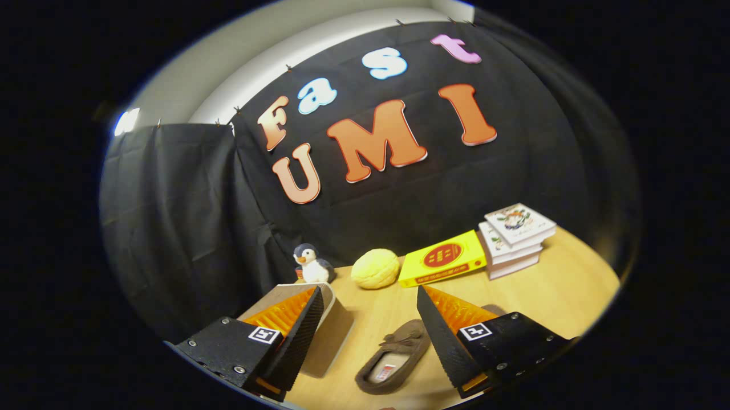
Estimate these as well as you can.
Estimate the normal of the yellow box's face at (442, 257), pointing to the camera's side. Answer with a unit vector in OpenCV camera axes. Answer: x=-0.50, y=-0.86, z=-0.11
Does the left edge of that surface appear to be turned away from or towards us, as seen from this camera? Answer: Away from us.
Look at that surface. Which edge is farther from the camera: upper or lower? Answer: The upper edge.
